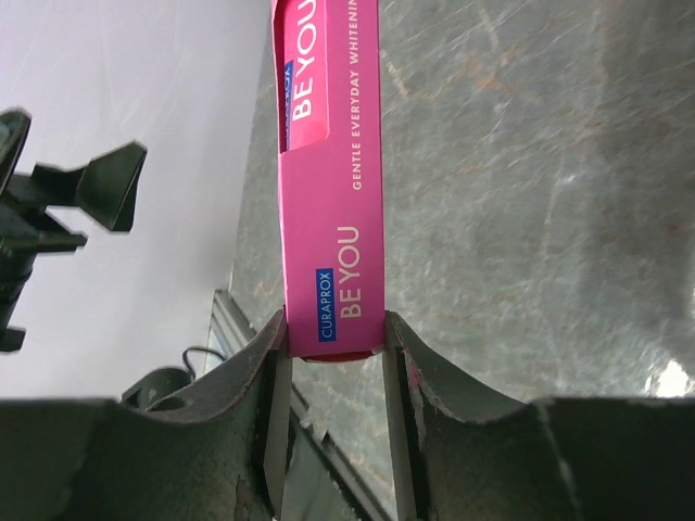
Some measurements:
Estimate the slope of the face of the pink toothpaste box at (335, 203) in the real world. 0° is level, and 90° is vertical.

64°

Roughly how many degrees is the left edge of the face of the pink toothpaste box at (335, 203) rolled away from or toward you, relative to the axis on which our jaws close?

3° toward

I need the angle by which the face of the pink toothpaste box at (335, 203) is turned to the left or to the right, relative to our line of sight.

2° right

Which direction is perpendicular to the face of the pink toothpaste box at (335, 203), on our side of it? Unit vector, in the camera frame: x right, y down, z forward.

x=0.07, y=0.03, z=-1.00

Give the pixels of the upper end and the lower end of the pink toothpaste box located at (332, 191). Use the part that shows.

(333, 0) and (331, 361)

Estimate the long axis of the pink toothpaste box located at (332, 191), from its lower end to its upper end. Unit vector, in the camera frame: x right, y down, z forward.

x=0.00, y=-1.00, z=0.01

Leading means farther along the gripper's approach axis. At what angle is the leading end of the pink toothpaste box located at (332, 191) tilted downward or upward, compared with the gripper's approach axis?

40° up

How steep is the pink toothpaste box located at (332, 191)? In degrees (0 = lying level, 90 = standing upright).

3°

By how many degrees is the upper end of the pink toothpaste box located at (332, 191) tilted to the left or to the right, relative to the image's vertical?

0°

